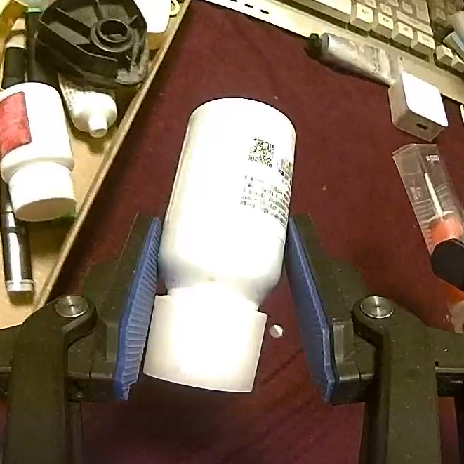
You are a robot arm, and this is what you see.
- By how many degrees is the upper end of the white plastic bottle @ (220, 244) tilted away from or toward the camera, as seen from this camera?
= Away from the camera by 17°
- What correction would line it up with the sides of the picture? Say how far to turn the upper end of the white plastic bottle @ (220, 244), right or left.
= Turn it left by 10°
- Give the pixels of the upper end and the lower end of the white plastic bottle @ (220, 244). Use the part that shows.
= (246, 98) and (193, 388)
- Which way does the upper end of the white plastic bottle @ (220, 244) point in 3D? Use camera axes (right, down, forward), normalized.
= [0.16, -0.95, 0.28]
